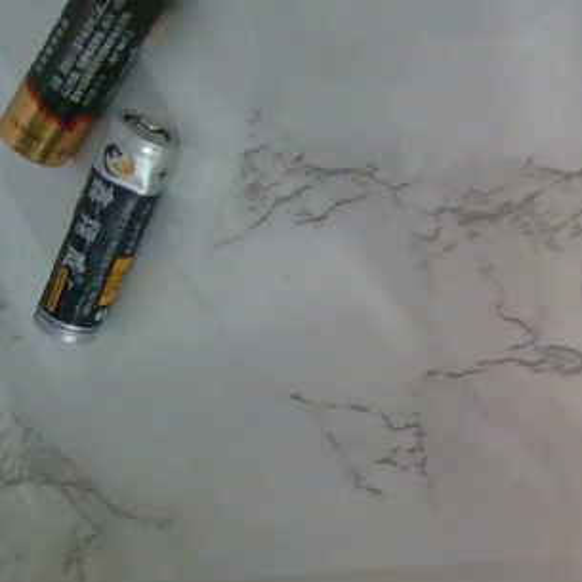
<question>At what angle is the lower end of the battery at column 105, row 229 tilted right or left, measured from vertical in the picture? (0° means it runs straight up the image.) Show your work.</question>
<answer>Ends: lower column 60, row 340; upper column 151, row 118
Result: Left by 22 deg</answer>
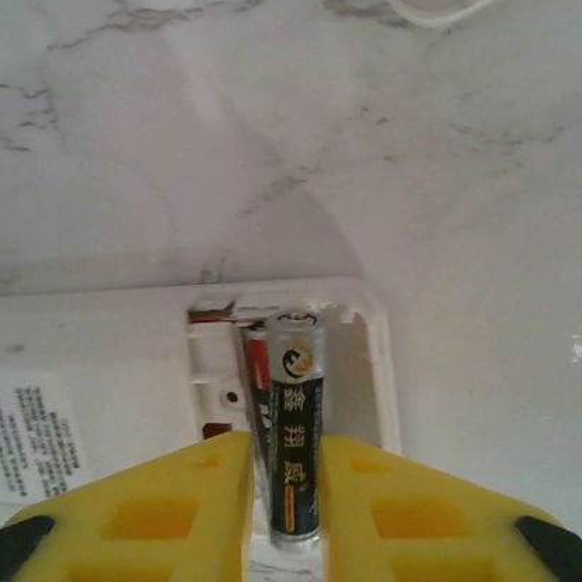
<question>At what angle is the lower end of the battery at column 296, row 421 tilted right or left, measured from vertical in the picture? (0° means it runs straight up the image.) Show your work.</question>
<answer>Ends: lower column 291, row 543; upper column 301, row 312
Result: Left by 2 deg</answer>
